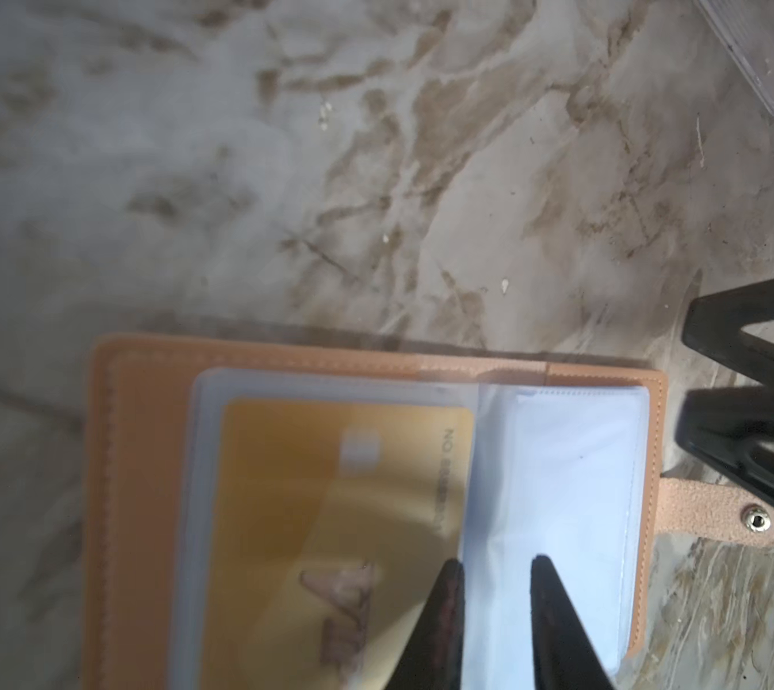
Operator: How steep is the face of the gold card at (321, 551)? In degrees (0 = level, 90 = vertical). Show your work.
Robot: Normal (right, down, forward): (0.18, 0.03, -0.98)
Up: (0.25, 0.04, -0.97)
Result: 4°
